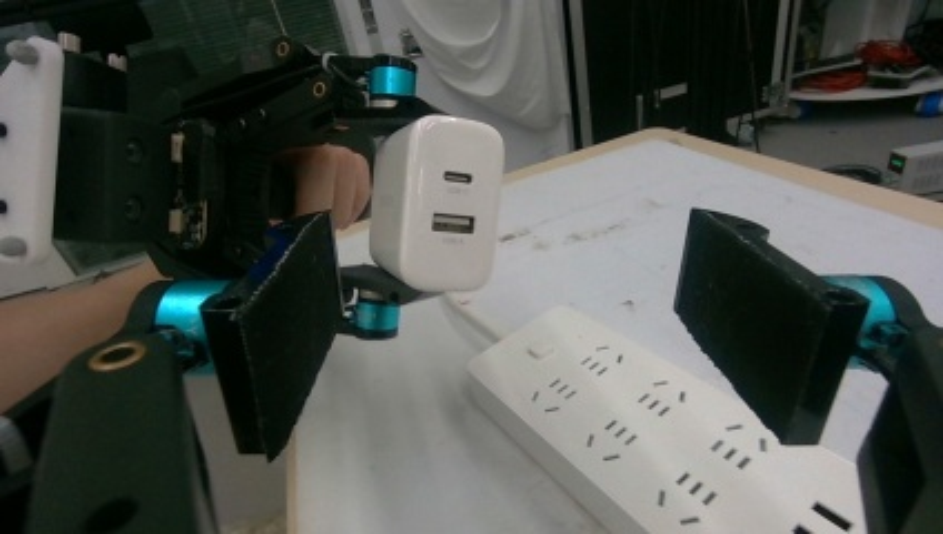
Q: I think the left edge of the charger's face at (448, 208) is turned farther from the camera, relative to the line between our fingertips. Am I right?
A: no
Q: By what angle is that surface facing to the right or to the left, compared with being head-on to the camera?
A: right by 19 deg
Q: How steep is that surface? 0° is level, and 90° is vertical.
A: 74 deg
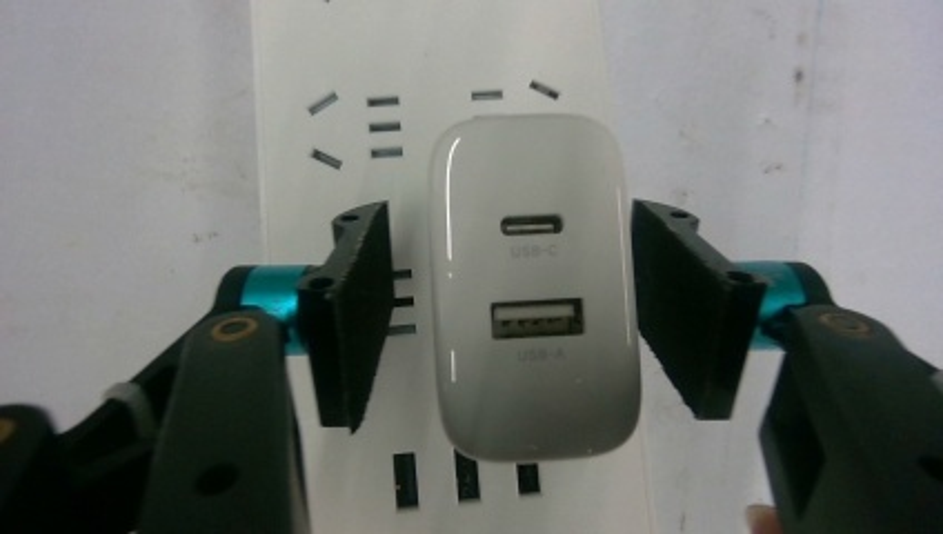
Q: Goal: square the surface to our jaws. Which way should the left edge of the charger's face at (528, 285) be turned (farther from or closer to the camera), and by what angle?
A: turn it closer to the camera by 1 deg
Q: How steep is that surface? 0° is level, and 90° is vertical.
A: 4 deg
